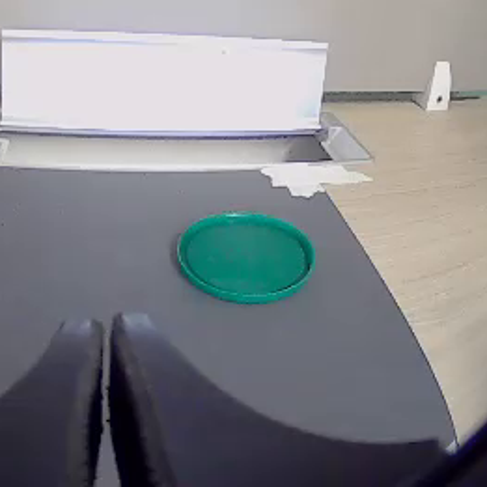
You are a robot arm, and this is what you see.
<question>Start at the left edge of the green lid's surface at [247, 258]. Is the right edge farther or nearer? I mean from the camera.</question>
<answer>farther</answer>
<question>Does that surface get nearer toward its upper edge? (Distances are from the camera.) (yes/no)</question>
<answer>no</answer>
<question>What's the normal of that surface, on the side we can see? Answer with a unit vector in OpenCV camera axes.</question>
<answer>[0.16, -0.78, -0.61]</answer>
